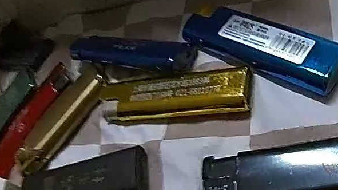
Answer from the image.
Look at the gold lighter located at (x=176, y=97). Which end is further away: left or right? Left
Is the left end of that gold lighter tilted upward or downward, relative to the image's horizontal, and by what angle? 8° down
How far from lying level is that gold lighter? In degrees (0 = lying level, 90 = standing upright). 2°
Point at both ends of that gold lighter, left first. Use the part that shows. (x=101, y=108) and (x=252, y=87)
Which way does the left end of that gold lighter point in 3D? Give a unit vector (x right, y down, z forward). x=-0.87, y=0.12, z=0.47
